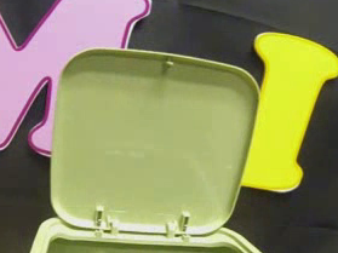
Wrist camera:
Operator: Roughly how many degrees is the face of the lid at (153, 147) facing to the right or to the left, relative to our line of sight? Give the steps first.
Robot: Normal (right, down, forward): (0.21, 0.18, -0.96)
Result: 10 degrees right.
